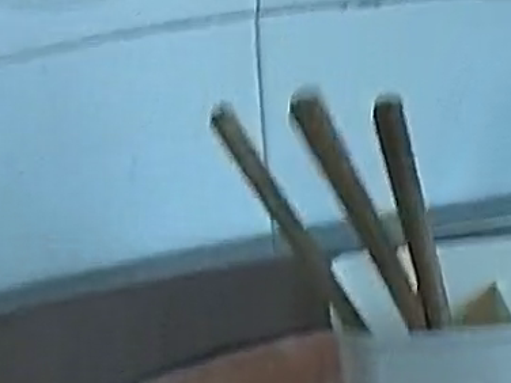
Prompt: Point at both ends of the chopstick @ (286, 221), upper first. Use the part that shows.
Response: (216, 107) and (360, 334)

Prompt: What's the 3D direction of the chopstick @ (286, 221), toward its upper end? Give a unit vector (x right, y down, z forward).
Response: x=-0.45, y=-0.68, z=-0.58

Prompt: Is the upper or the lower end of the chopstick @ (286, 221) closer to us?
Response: Upper.

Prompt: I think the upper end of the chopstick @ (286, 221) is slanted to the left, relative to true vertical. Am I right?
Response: Yes.

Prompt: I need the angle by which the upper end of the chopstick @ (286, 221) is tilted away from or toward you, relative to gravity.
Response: Toward by 17 deg.

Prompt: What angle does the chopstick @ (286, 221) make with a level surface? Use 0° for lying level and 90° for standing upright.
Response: 63 deg.

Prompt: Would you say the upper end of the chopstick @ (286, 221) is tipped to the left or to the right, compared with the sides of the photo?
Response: Left.

